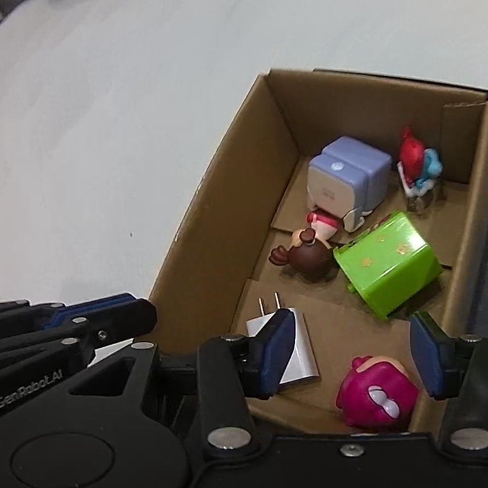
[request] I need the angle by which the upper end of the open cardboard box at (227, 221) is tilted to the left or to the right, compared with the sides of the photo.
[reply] Right by 22 degrees.
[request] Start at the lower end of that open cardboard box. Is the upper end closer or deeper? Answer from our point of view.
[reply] Deeper.
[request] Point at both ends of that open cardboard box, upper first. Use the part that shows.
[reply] (286, 88) and (178, 357)
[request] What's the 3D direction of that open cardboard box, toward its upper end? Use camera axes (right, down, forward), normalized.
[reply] (0.35, -0.92, 0.19)
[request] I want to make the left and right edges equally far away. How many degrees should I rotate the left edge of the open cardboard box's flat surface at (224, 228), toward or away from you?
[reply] Turn it away from me by 53 degrees.
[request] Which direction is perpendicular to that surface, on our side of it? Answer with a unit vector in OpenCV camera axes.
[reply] (0.81, 0.20, -0.55)
